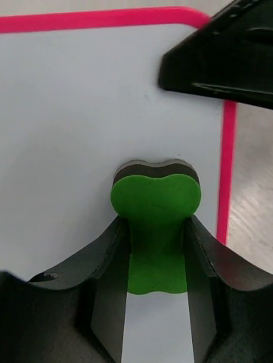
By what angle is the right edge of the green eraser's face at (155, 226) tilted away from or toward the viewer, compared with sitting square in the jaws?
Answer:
1° toward
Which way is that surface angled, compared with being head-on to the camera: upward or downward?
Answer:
Down
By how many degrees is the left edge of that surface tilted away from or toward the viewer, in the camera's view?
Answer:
2° away
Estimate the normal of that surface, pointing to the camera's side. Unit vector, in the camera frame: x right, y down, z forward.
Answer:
[-0.09, 0.36, -0.93]
